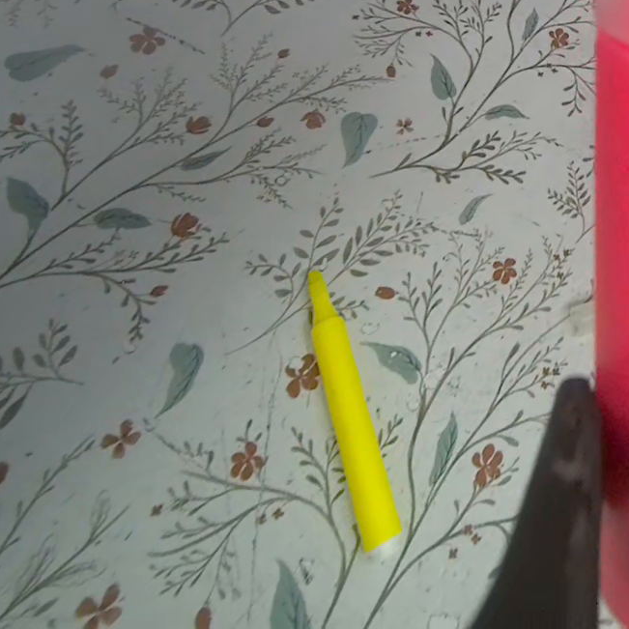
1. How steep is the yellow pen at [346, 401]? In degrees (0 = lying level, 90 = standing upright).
1 deg
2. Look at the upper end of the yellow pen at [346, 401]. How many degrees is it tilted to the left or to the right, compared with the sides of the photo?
14 deg to the left
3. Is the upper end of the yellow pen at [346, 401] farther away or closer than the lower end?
farther away
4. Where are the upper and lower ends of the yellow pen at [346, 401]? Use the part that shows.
[313, 271] and [383, 546]
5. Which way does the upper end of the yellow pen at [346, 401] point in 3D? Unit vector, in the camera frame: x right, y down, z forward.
x=-0.30, y=-0.91, z=0.30
